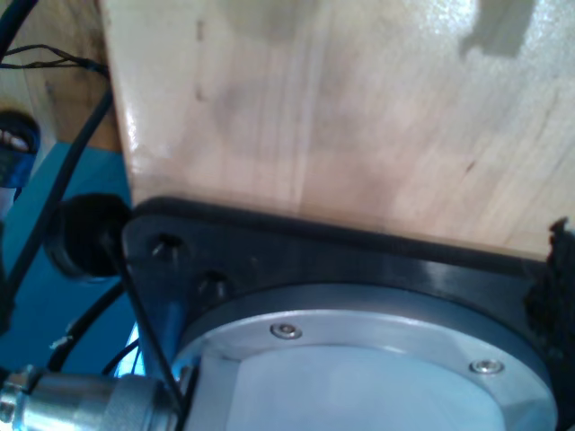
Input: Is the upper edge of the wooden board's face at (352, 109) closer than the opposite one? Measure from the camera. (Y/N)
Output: Y
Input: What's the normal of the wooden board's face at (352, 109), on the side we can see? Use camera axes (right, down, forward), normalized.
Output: (-0.12, 0.73, -0.68)
